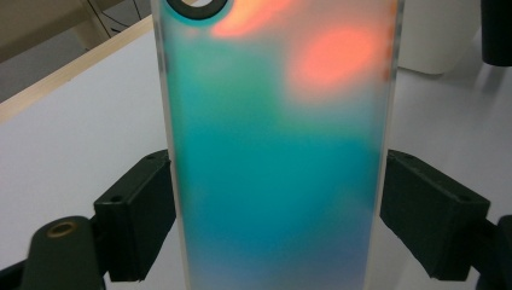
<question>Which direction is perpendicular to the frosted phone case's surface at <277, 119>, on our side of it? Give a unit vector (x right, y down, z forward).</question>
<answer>(-0.02, 0.14, -0.99)</answer>
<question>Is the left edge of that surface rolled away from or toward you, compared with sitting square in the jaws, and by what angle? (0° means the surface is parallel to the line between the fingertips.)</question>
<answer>Away from me by 1°</answer>
